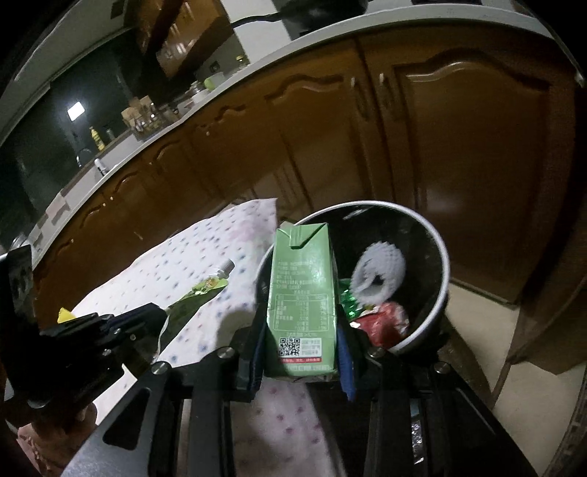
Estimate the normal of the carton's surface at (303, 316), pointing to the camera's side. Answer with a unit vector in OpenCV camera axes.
(-0.14, -0.61, -0.78)
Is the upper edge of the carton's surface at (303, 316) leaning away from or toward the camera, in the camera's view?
Away from the camera.
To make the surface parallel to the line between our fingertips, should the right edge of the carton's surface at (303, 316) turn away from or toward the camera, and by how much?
Turn it 7 degrees away from the camera.
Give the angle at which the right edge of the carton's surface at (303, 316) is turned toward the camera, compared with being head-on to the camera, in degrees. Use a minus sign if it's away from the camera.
6
